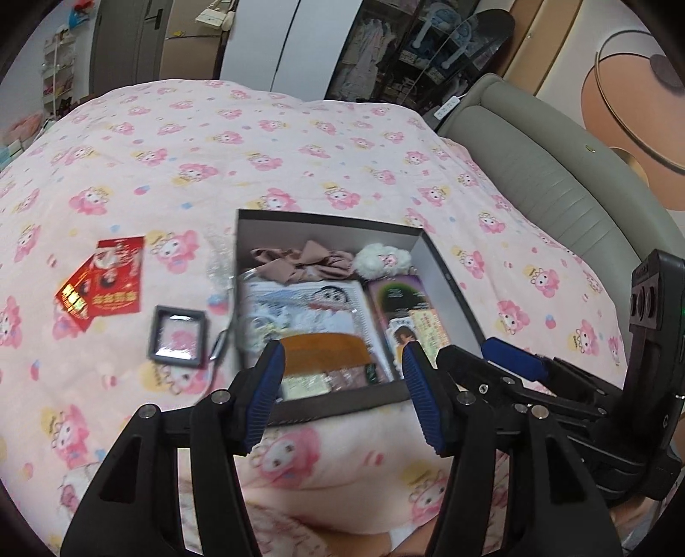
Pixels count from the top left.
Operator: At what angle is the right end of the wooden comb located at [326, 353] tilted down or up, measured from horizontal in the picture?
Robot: 2° up
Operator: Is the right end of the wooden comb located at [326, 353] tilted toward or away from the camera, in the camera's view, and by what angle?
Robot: 21° away from the camera
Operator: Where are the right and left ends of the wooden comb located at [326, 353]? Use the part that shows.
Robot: [372, 350] and [280, 354]
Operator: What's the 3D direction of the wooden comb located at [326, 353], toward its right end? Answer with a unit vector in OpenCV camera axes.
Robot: (0.91, 0.06, 0.40)
